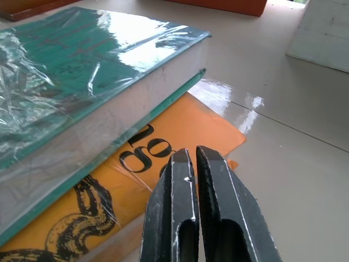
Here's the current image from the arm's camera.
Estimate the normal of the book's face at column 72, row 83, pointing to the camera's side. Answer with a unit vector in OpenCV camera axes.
x=-0.03, y=-0.71, z=-0.70
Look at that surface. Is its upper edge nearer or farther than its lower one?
farther
